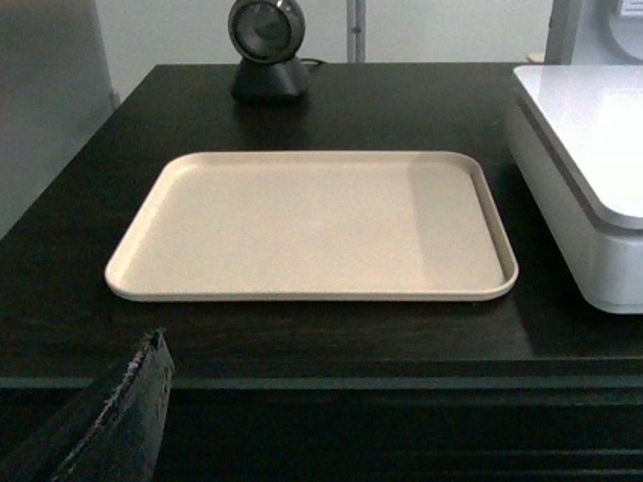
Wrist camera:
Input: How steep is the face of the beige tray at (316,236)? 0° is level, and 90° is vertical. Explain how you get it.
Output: Normal (right, down, forward): [-0.05, -0.82, -0.57]
Up: [-0.05, -0.82, -0.57]
Result: 0 degrees
